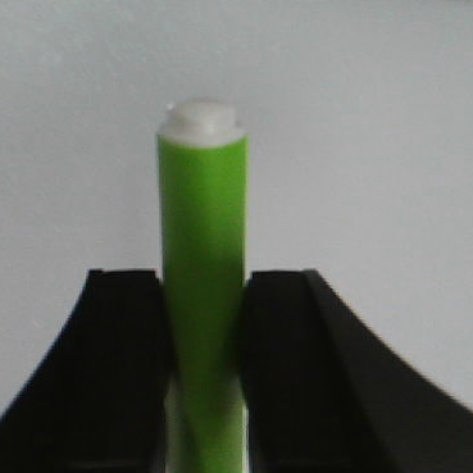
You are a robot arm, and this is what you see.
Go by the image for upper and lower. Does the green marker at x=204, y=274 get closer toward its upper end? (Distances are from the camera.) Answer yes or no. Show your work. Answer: Ends: upper x=202, y=100; lower x=205, y=472
Axis, lower to upper (right, down, forward): x=0.01, y=-0.90, z=-0.44
Result: Yes
